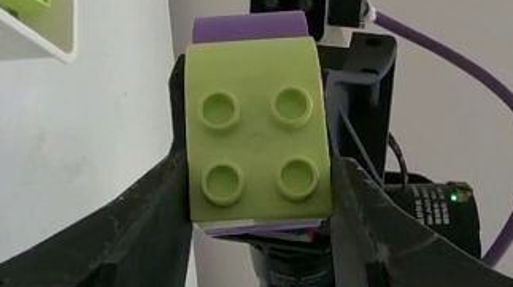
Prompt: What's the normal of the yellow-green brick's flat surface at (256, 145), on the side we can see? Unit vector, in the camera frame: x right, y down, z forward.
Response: [0.05, -0.19, -0.98]

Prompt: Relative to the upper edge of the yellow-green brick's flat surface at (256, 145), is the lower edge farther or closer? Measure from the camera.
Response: Closer.

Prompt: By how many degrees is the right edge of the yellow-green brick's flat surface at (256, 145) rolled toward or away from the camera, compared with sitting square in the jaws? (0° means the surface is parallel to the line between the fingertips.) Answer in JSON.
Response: {"direction": "away", "degrees": 7}

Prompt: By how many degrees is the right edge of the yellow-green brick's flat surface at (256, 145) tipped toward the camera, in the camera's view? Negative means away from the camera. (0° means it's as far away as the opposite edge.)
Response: -3

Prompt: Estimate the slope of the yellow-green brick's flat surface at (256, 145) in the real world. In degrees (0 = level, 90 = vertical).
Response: 75 deg.

